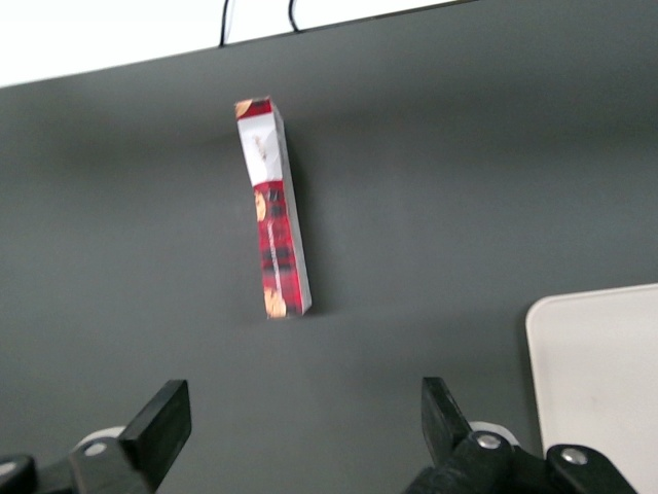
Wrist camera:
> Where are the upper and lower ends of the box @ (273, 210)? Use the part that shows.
(256, 98) and (290, 316)
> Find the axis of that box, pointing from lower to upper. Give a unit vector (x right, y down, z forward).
[-0.15, -0.99, 0.03]
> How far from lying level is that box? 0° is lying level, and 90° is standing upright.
2°.
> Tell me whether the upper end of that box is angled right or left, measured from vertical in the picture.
Left.
